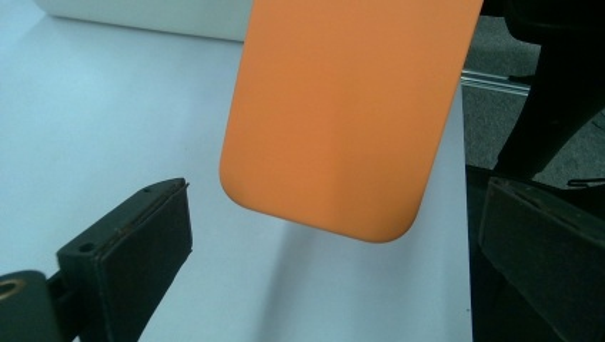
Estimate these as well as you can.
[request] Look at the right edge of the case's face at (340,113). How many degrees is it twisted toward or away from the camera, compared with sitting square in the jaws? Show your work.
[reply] Normal (right, down, forward): (-0.12, 0.13, -0.98)
Line between the fingertips: (1.00, 0.00, 0.00)
Result: Toward by 7 degrees
